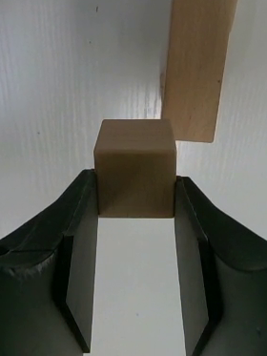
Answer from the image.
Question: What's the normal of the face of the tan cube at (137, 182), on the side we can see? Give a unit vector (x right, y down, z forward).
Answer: x=-0.06, y=0.50, z=-0.87

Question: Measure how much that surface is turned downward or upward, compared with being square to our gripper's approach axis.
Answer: 26° upward

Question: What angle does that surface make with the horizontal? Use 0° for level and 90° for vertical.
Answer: 1°

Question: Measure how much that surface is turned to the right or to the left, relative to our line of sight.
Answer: 3° to the left

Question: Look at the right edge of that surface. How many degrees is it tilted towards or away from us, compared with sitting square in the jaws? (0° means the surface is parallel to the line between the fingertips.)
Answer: 3° towards us

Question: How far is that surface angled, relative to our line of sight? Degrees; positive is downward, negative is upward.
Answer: 30

